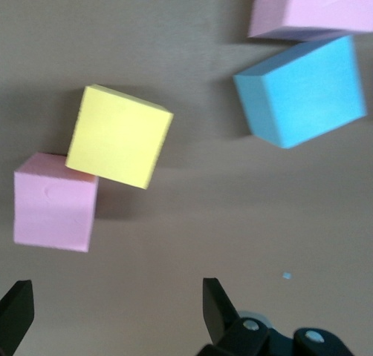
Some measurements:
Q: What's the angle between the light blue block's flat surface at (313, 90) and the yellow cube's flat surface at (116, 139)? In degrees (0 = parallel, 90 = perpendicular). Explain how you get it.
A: Normal (right, down, forward): x=0.18, y=0.32, z=-0.93
Other normal: x=0.19, y=0.35, z=-0.92
Result: 2 deg.
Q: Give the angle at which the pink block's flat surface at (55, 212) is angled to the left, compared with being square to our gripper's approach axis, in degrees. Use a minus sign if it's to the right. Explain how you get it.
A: Normal (right, down, forward): x=0.21, y=0.33, z=-0.92
Fingers: x=-0.18, y=-0.11, z=0.98
Result: -2
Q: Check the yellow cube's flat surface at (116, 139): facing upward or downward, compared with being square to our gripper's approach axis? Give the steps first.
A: Normal (right, down, forward): x=0.19, y=0.35, z=-0.92
Fingers: x=-0.18, y=-0.11, z=0.98
Result: Downward.
